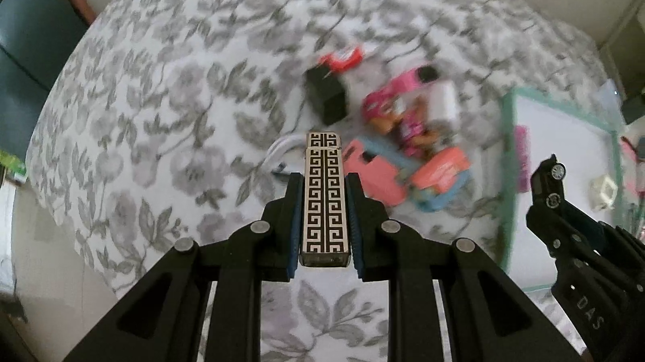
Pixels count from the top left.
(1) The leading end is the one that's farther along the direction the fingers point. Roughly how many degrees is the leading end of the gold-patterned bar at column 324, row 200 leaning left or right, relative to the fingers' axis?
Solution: 0 deg
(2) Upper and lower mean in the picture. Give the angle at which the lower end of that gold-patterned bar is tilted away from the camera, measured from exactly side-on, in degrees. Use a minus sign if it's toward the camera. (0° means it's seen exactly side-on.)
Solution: -43
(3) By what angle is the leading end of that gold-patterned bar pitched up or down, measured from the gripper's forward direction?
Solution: 16 deg up
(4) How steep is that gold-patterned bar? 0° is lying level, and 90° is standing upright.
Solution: 33 deg
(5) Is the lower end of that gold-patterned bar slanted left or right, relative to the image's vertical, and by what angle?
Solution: 1 deg right
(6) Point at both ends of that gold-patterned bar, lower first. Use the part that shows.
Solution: column 325, row 267 and column 322, row 132
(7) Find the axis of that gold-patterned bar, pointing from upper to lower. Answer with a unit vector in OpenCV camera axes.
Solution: [0.01, 0.72, -0.69]
